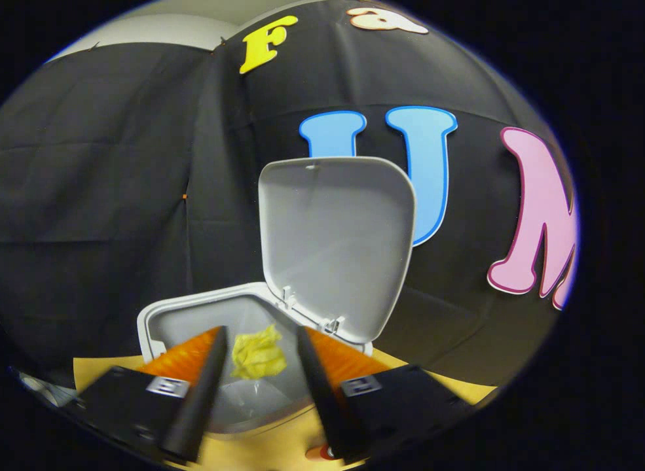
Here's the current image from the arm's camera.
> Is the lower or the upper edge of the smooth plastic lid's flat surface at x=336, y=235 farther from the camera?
Lower.
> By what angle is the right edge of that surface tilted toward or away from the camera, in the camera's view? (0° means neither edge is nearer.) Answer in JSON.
{"direction": "toward", "degrees": 38}
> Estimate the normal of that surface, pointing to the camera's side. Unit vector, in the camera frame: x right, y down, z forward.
[-0.65, 0.16, -0.74]
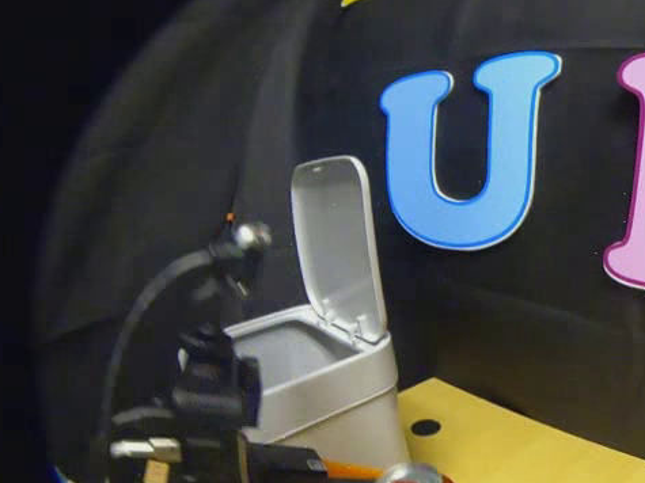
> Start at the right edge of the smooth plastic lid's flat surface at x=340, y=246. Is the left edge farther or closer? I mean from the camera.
Farther.
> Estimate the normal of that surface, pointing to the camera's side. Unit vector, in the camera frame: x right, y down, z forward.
[-0.90, 0.20, -0.39]
